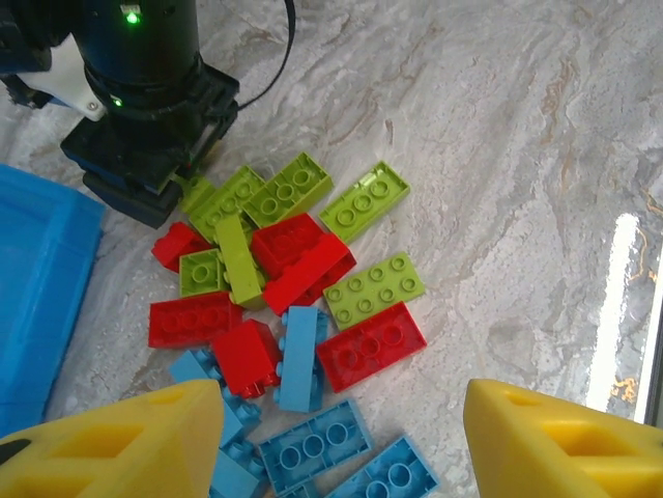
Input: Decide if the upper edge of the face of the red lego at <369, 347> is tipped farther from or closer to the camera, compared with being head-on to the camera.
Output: Farther from the camera
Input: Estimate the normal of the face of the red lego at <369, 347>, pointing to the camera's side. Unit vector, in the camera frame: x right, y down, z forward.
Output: (-0.20, -0.37, -0.91)
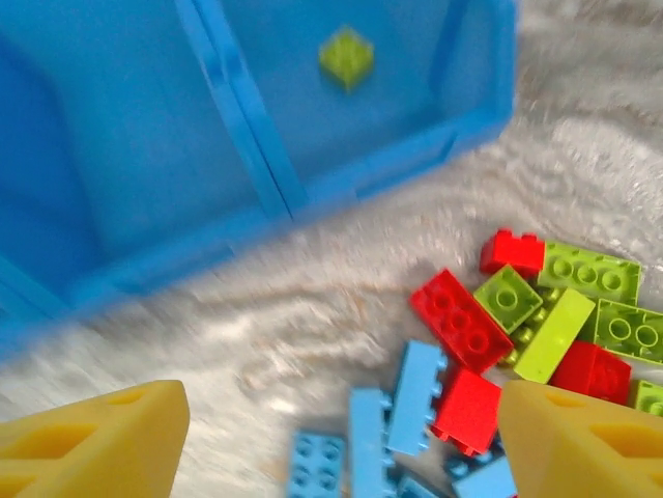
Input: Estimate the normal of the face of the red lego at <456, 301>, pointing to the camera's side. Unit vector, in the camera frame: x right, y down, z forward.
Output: (-0.09, -0.20, -0.98)
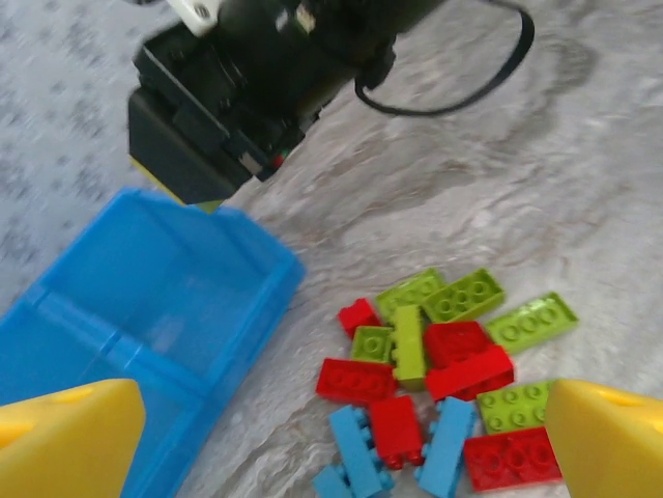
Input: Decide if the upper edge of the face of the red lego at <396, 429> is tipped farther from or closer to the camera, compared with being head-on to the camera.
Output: Farther from the camera
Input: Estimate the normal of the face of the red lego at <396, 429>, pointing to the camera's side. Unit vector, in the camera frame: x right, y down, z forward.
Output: (-0.35, -0.56, -0.75)
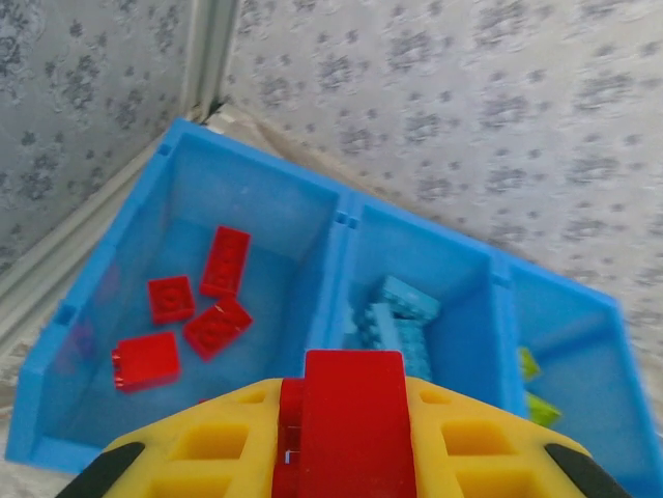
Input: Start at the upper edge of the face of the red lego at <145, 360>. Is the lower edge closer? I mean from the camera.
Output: Yep
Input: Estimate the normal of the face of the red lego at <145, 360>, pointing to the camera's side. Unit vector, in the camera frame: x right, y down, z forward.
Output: (0.37, -0.45, -0.81)
